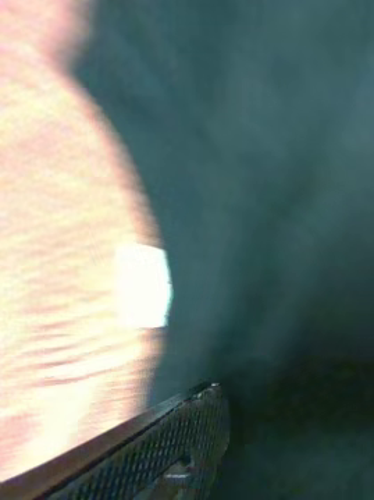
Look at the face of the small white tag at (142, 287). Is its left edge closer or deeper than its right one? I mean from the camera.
Deeper.
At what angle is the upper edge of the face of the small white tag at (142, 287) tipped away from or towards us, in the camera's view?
Away from us by 3°.
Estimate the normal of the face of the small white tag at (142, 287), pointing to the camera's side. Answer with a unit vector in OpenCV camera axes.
[-0.48, -0.12, -0.87]
